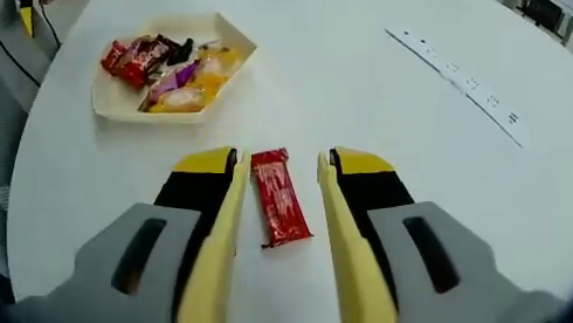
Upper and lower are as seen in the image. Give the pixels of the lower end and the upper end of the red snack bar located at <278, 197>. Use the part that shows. <294, 242> and <264, 151>
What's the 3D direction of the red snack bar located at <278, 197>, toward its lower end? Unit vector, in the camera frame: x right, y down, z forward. [0.29, 0.80, -0.52]
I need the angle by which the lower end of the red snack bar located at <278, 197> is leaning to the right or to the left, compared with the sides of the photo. 19 degrees right
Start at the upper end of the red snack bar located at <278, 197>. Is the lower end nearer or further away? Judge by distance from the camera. nearer
